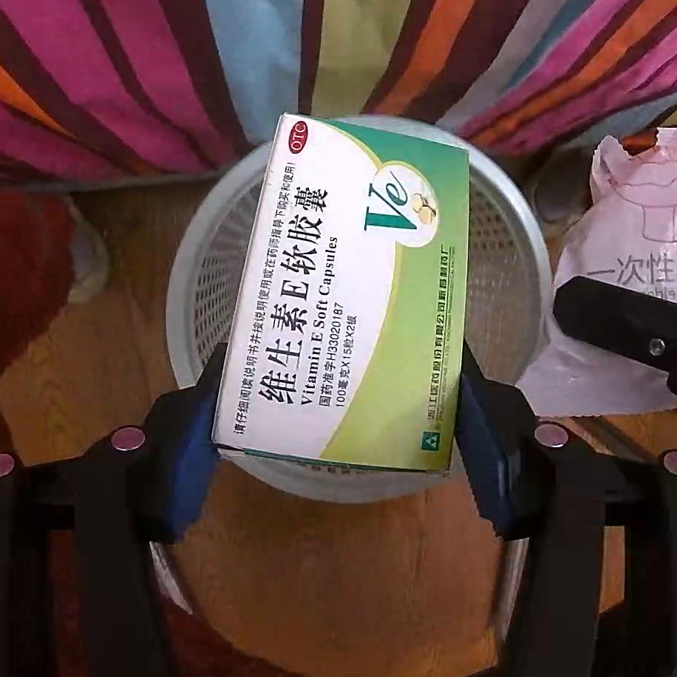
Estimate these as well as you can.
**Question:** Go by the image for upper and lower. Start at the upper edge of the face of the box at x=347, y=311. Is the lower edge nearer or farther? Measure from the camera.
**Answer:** nearer

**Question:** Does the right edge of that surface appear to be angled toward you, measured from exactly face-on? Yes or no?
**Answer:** no

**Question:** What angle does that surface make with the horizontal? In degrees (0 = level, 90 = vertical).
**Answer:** 21°

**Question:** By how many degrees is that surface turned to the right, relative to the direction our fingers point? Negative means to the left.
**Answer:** 9

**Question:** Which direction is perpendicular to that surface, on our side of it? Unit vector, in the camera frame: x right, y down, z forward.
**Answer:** (0.14, -0.15, -0.98)

